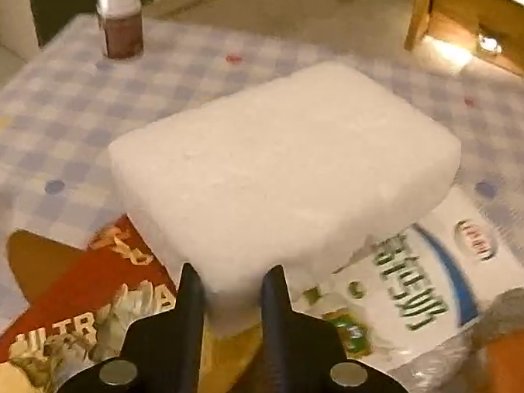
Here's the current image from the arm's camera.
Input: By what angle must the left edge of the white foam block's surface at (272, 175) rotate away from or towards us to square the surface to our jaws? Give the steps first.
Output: Normal (right, down, forward): (0.07, -0.67, -0.74)
Line between the fingertips: (1.00, 0.00, 0.06)
Result: Turn it 1° away from us
